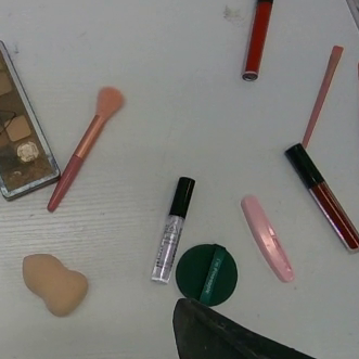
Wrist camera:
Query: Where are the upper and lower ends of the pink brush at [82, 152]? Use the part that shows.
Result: [116, 88] and [49, 211]
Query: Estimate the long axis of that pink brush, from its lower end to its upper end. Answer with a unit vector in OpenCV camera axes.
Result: x=0.43, y=-0.85, z=0.31
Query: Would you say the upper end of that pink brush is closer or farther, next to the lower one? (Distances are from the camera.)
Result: farther
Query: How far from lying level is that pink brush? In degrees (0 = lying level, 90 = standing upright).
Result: 1 degree
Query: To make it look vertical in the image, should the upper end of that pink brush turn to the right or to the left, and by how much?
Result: turn it 29 degrees to the left
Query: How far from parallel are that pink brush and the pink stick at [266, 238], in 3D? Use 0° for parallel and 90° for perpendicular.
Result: 54 degrees
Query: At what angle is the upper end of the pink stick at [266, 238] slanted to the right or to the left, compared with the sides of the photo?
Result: 27 degrees to the left
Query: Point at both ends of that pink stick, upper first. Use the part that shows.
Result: [245, 196] and [289, 282]
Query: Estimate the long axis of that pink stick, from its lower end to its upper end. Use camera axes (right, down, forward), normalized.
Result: x=-0.46, y=-0.88, z=0.10
